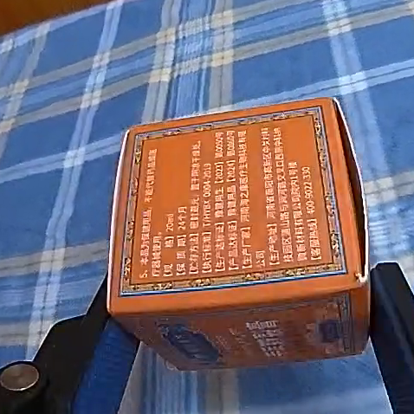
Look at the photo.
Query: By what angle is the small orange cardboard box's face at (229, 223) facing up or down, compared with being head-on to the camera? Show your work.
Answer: Normal (right, down, forward): (-0.25, -0.48, -0.84)
Result: Up by 27 degrees.
